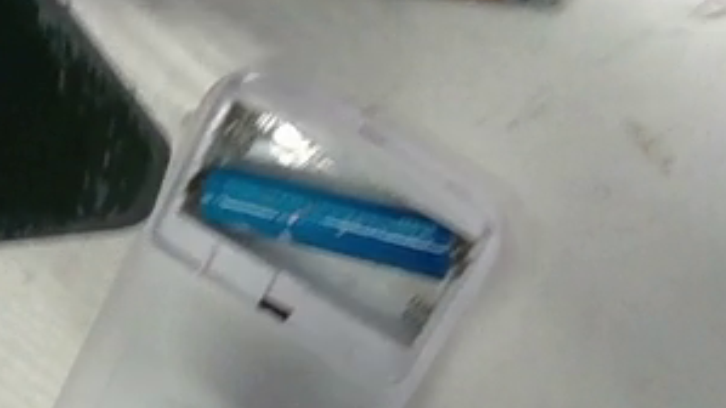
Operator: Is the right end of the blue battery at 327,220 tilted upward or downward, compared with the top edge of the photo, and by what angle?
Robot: 14° downward
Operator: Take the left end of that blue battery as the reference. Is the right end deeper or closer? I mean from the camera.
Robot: closer
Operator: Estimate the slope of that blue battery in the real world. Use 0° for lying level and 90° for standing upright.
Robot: 3°
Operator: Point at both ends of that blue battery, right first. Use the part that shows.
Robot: 460,254 and 193,186
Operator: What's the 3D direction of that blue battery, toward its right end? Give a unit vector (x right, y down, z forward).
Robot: [0.95, 0.24, -0.20]
